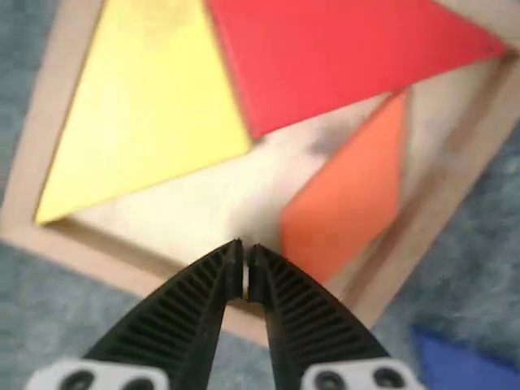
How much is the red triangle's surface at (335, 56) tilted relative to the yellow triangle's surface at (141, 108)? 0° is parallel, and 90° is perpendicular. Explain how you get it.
Normal (right, down, forward): [-0.01, 0.33, -0.94]
Other normal: [-0.02, 0.33, -0.95]
Result: 1 degree
